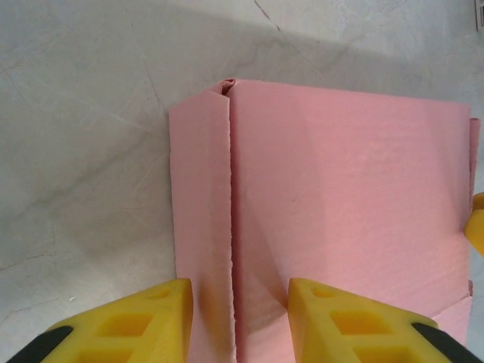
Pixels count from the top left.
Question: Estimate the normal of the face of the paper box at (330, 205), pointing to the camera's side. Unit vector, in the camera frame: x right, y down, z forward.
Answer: [0.52, 0.06, -0.85]

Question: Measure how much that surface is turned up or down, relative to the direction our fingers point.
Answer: 22° up

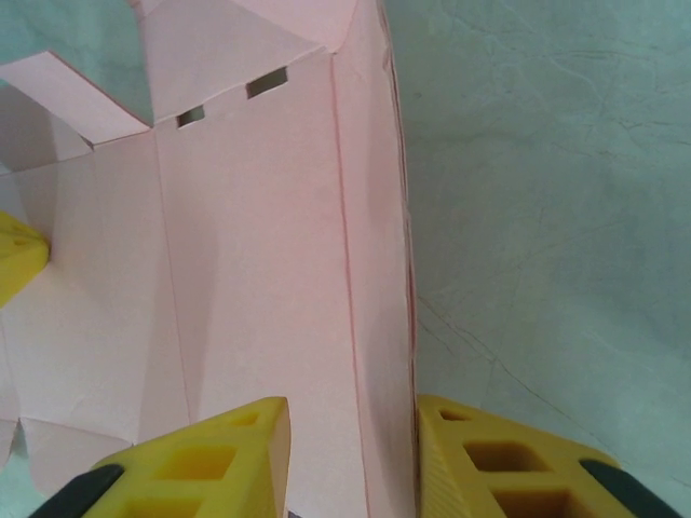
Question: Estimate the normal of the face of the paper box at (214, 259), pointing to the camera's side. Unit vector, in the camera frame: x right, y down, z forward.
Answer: [-0.44, 0.12, -0.89]

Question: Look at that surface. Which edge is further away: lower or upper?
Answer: lower

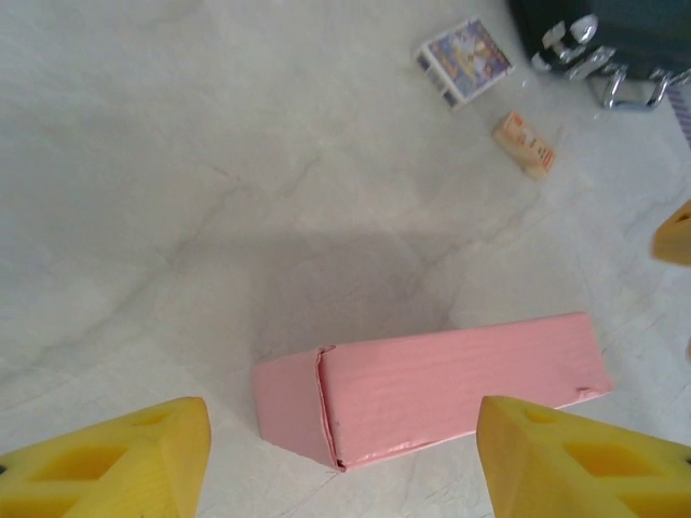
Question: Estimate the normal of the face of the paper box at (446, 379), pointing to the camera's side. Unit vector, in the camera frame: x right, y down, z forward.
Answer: [0.42, -0.29, -0.86]

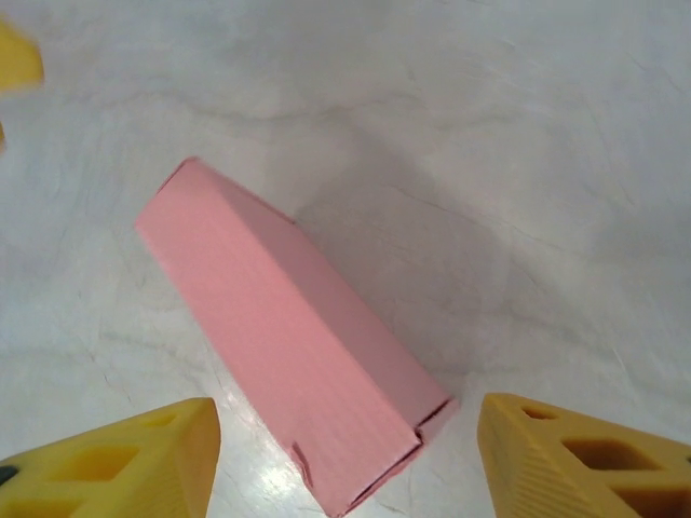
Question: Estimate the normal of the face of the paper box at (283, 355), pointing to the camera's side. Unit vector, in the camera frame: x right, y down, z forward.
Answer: [-0.33, -0.21, -0.92]

